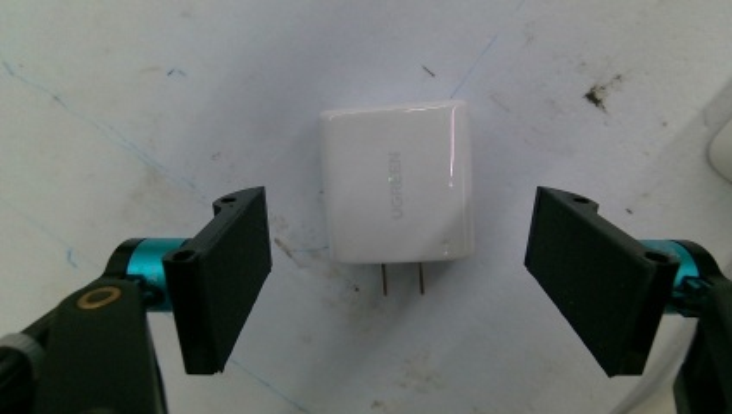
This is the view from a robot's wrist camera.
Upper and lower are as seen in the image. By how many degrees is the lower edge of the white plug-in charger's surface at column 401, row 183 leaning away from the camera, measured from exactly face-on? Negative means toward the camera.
6
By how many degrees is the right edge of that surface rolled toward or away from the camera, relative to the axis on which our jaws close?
6° toward
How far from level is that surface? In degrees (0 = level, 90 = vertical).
1°
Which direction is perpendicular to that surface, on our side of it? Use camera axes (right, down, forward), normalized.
[-0.11, 0.17, -0.98]
